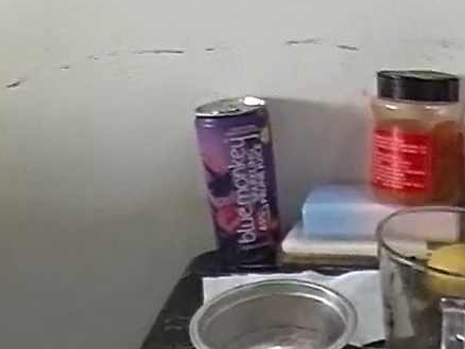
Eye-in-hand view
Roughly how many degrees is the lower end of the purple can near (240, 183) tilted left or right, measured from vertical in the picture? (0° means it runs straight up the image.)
right by 11 degrees
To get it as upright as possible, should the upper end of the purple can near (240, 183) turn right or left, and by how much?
turn it right by 2 degrees
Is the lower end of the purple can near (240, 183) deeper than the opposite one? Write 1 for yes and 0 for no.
1
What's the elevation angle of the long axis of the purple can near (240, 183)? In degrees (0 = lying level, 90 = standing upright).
88 degrees
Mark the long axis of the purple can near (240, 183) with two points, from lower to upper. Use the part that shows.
(256, 269) and (224, 99)
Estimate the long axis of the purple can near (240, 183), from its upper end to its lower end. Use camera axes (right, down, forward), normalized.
(0.17, 0.93, 0.32)
